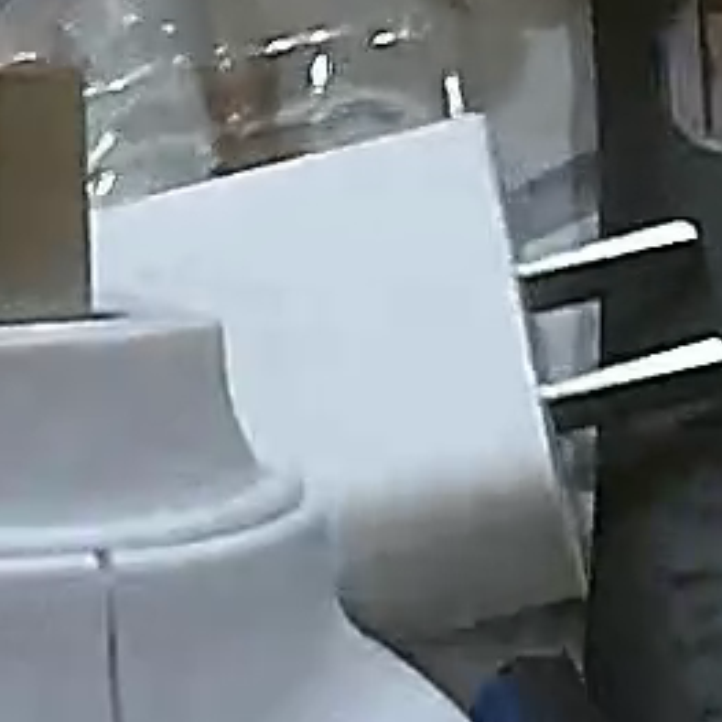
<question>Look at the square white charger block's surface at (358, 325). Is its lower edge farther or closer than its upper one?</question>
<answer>Closer.</answer>
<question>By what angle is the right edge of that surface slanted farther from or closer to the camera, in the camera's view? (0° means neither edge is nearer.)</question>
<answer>12° closer.</answer>
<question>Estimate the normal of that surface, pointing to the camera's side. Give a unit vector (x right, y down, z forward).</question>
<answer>(-0.17, -0.51, -0.84)</answer>
